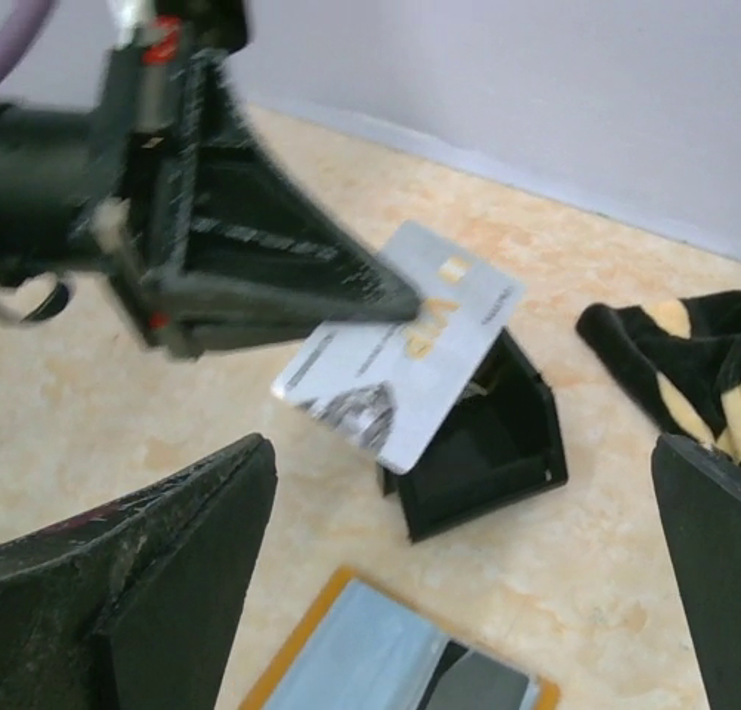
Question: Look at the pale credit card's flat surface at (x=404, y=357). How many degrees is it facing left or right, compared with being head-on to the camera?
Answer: 5° right

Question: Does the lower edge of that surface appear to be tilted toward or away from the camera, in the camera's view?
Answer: toward

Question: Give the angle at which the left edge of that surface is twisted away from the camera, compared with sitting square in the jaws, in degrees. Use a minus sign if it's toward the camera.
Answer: -11

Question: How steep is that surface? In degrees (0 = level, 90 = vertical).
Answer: 19°

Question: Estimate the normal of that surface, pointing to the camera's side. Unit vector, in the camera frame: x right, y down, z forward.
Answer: (0.03, -0.40, -0.92)

